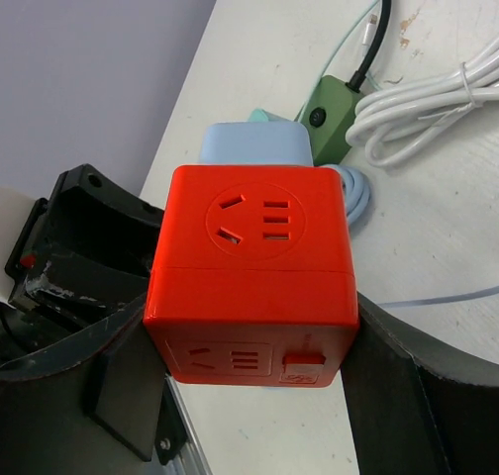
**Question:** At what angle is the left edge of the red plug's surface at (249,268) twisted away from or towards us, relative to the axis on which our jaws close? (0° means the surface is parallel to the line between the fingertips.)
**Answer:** 0°

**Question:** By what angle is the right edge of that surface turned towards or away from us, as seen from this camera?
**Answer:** towards us by 1°

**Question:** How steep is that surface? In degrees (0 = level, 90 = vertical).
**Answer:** 55°

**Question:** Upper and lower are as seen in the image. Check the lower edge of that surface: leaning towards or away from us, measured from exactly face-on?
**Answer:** towards us

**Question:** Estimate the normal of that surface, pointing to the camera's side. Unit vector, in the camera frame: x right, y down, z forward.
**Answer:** x=-0.02, y=-0.58, z=-0.82

